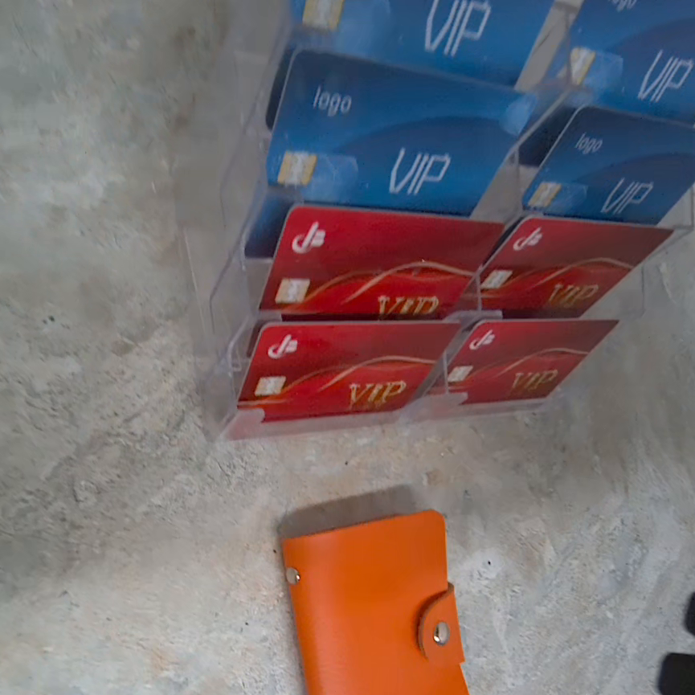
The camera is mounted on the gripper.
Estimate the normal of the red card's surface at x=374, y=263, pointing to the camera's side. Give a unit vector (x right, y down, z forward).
[0.41, 0.69, -0.59]

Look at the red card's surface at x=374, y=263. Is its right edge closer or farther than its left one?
Farther.

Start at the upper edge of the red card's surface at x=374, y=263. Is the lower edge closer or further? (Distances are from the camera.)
Further.

